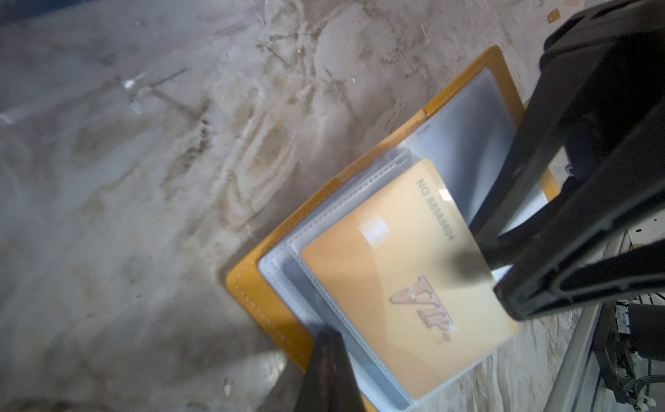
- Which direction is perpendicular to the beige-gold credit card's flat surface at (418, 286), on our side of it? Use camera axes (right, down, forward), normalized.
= [0.06, 0.12, -0.99]
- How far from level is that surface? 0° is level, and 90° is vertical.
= 35°
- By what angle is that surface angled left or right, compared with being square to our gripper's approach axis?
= 2° right
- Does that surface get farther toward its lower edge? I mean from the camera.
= yes
